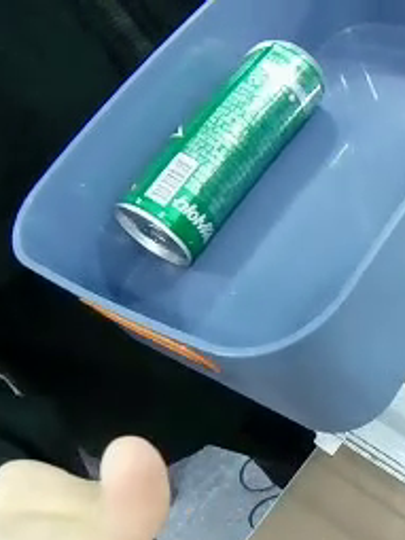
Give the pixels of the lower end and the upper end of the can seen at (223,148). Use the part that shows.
(143,246) and (308,54)
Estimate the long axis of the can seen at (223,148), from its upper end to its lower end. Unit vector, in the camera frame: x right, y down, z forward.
(-0.58, 0.78, -0.24)
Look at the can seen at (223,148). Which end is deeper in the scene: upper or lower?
Upper.
